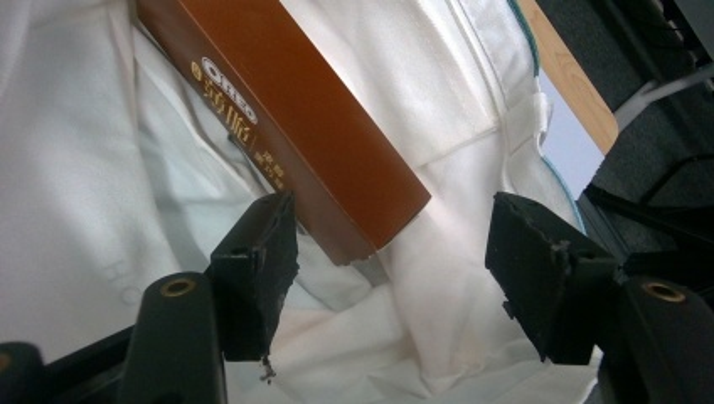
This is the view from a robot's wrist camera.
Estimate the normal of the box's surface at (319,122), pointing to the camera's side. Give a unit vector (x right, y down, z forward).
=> x=0.38, y=-0.23, z=-0.90
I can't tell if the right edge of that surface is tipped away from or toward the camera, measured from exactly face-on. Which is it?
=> away
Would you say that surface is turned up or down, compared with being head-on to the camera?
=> up
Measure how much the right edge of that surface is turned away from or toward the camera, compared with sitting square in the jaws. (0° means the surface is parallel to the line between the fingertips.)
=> 22° away
